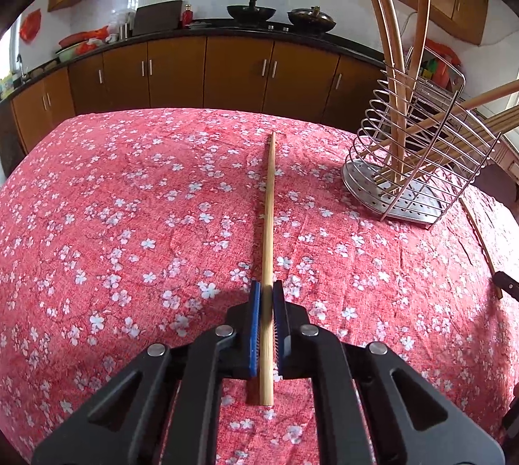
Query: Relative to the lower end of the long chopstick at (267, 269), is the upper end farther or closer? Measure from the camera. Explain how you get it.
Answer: Ends: upper (271, 131); lower (263, 405)
Axis, lower to upper (right, down, forward): (0.05, -0.79, 0.62)
Result: Farther.
